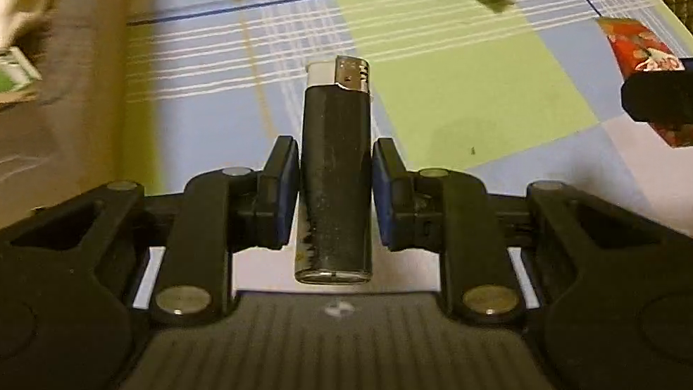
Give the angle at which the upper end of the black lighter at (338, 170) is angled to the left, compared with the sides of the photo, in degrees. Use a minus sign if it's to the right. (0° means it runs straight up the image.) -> -1
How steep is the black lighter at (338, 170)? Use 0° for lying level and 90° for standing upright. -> 2 degrees
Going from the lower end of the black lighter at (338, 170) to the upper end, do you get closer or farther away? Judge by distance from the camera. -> farther away
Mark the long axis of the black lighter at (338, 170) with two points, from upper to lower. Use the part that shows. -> (341, 55) and (335, 284)
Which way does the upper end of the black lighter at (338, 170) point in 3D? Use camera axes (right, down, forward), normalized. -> (0.01, -0.89, 0.46)
